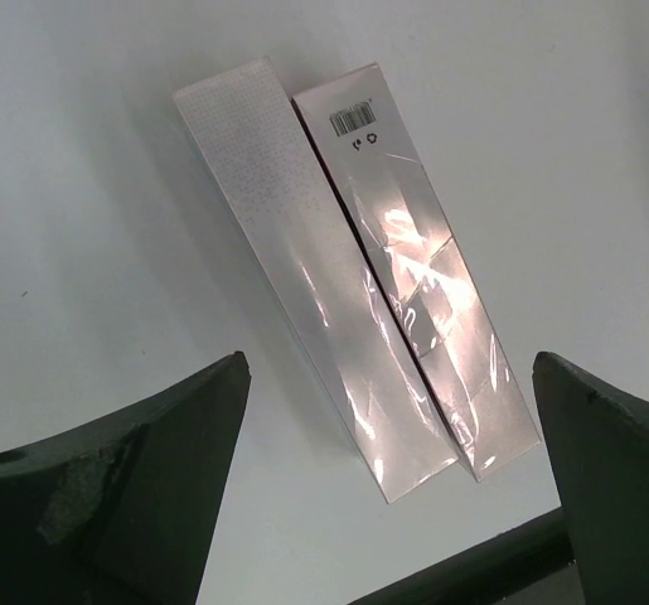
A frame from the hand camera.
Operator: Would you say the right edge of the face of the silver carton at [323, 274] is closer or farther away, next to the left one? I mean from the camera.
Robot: Farther away
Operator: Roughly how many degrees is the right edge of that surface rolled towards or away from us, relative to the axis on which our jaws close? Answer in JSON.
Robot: {"direction": "away", "degrees": 18}
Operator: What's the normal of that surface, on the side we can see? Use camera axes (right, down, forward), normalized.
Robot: (0.16, 0.08, -0.98)
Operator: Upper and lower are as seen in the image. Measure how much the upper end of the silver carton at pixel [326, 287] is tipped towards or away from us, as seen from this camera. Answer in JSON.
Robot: {"direction": "towards", "degrees": 9}
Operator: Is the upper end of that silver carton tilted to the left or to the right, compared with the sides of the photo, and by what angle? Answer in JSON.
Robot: {"direction": "left", "degrees": 27}
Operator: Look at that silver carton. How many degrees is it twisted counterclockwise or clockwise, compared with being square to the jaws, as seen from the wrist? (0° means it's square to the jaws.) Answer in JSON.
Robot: {"direction": "CCW", "degrees": 29}
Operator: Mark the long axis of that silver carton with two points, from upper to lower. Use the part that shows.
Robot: [219, 74] and [425, 483]
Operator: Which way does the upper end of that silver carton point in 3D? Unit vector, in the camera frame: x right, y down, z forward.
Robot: (-0.45, -0.88, -0.15)
